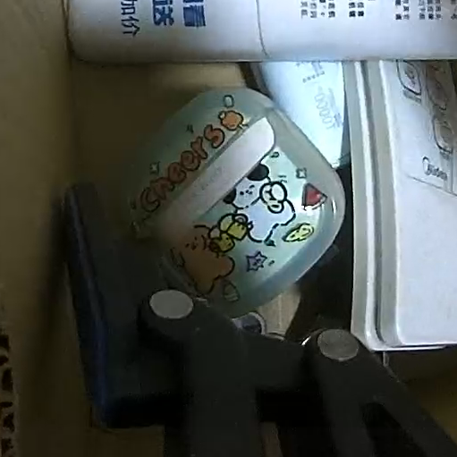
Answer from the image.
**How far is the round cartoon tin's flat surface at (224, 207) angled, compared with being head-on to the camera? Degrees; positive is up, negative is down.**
-5

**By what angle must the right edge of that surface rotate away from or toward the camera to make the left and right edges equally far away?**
turn it 9 degrees away from the camera

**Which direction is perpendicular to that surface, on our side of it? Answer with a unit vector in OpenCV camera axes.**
[-0.14, 0.13, -0.98]

